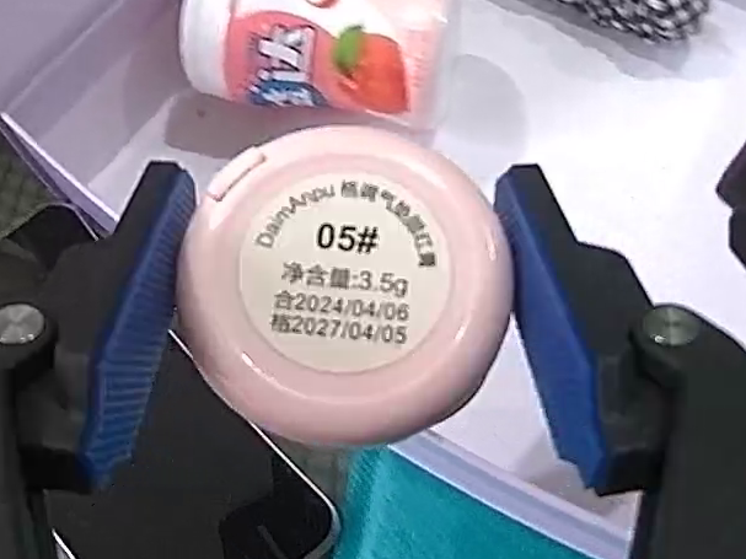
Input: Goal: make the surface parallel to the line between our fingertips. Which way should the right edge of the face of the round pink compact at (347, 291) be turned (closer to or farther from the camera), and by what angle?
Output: Turn it closer to the camera by 1 degree
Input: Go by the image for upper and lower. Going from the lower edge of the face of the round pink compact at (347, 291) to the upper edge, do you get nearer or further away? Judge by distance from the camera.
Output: Further away
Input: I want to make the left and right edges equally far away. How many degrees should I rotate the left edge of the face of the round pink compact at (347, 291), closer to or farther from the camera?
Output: Turn it farther from the camera by 2 degrees
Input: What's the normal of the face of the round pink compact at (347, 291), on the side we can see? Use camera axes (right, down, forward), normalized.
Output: x=0.07, y=-0.18, z=-0.98
